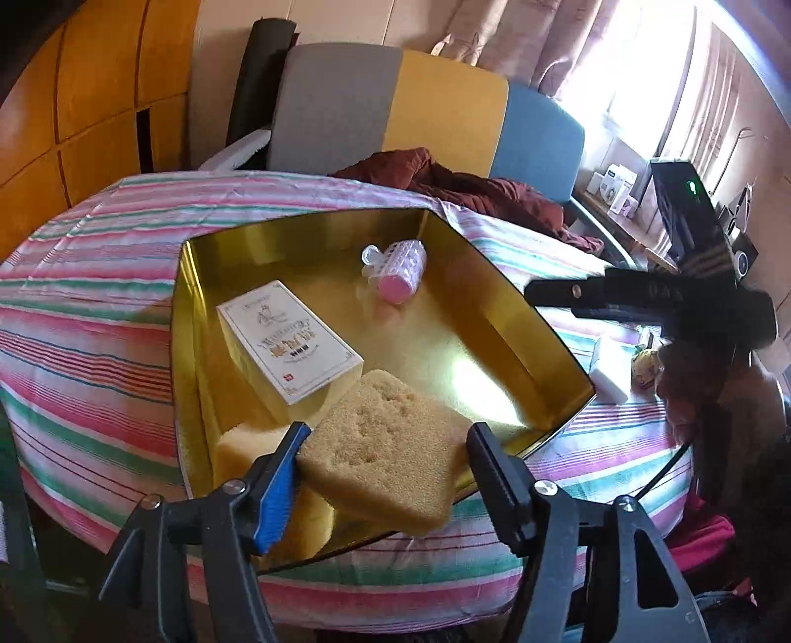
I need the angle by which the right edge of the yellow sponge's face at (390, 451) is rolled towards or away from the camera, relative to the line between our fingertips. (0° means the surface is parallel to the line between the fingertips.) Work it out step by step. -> Normal (right, down, forward): (0.17, -0.81, -0.56)
Line between the fingertips: (1.00, 0.01, 0.04)
Result: 8 degrees away
